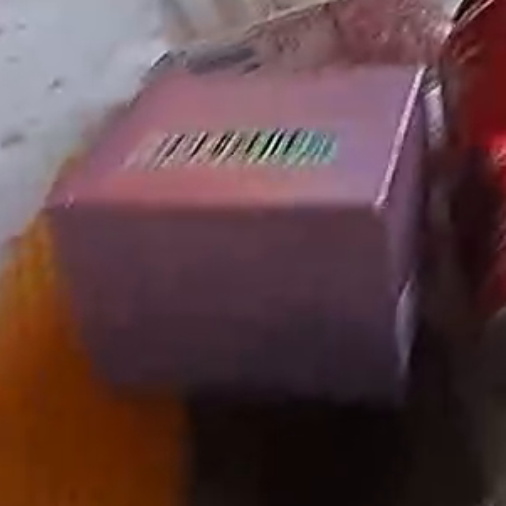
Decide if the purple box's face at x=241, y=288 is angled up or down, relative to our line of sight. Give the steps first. Normal (right, down, forward): (-0.23, 0.54, -0.81)
Result: Down
